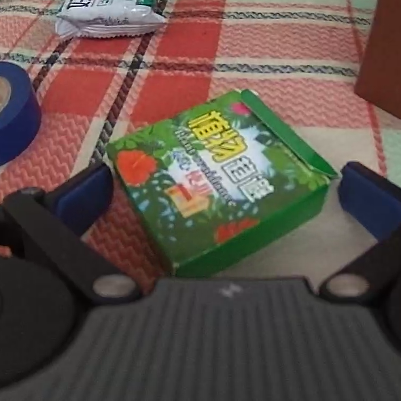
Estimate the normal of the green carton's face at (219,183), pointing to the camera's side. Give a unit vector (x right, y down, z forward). x=-0.05, y=-0.55, z=-0.83
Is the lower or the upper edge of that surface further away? upper
